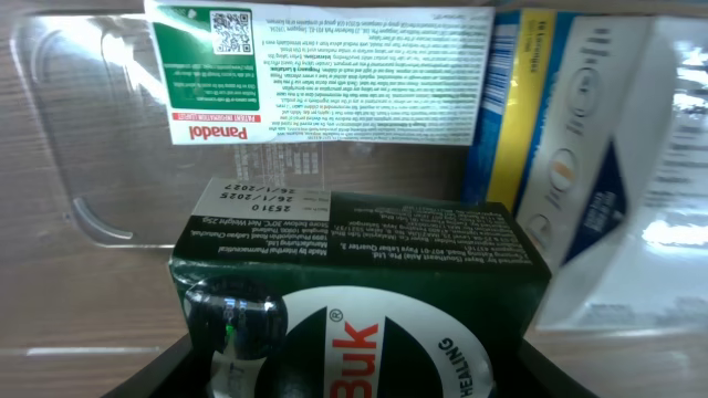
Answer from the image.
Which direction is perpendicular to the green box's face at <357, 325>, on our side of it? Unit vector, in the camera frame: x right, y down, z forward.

(0.04, 0.34, -0.94)

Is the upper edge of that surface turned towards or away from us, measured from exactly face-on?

towards

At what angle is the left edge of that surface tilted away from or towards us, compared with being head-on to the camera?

4° towards

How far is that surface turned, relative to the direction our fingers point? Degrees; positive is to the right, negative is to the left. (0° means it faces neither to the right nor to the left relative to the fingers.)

3

